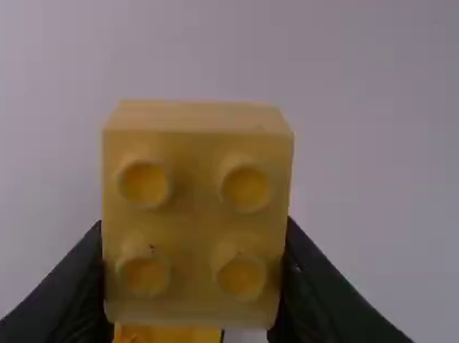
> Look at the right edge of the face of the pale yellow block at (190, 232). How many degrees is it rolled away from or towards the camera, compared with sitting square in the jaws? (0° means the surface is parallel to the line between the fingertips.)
4 degrees towards.
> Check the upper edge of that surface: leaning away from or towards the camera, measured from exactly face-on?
Towards.
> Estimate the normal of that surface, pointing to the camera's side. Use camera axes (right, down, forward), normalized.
x=0.02, y=0.30, z=-0.95
